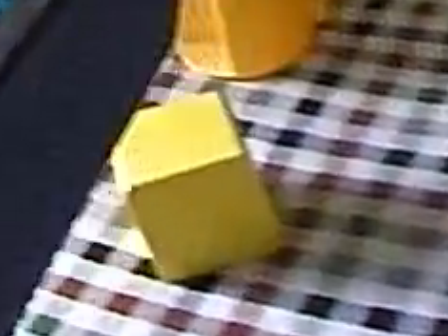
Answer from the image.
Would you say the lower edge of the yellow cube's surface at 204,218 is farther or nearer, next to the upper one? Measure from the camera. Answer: Farther
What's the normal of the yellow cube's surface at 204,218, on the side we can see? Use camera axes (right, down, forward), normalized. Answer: [0.17, 0.56, -0.81]
